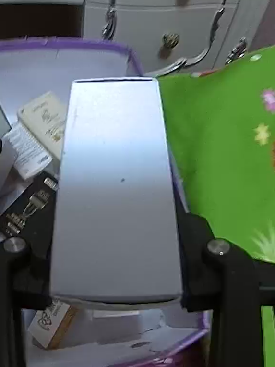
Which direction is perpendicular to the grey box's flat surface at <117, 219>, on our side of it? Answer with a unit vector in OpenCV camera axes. (0.06, -0.47, -0.88)
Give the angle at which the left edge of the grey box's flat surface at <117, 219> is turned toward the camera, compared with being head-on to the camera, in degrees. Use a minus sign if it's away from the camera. 1
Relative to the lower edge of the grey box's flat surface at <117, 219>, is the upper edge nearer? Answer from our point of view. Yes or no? No.
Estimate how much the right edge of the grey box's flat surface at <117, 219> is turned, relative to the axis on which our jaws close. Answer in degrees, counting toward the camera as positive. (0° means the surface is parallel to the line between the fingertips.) 0
